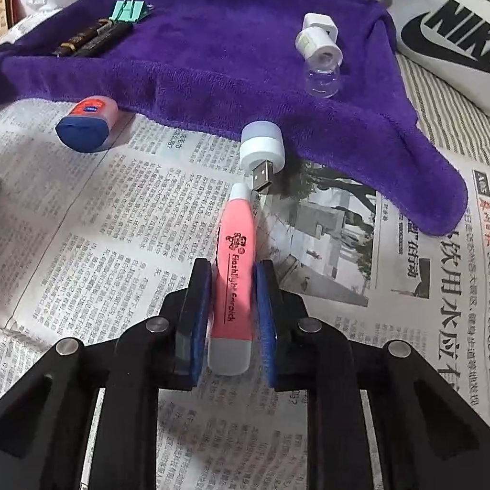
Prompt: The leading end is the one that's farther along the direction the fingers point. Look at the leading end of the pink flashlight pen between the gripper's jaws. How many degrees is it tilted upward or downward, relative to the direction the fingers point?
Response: 43° up

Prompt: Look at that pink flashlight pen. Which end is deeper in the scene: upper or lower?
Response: upper

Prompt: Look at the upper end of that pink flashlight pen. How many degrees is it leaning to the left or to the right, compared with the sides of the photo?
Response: 4° right

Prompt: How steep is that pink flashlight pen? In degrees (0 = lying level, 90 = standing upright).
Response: 2°

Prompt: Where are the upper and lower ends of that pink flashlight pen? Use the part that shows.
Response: (241, 183) and (228, 375)

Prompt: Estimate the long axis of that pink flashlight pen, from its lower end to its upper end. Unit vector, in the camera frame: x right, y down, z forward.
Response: [0.05, -0.92, 0.38]

